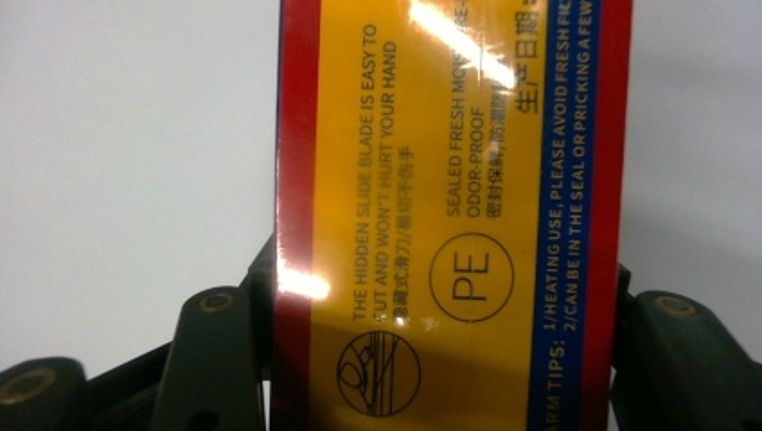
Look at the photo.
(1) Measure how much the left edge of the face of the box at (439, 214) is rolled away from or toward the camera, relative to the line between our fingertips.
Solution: 3° away.
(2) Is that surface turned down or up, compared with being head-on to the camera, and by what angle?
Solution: 3° down.
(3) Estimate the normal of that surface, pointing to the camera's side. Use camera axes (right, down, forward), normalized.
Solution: [-0.05, 0.05, -1.00]
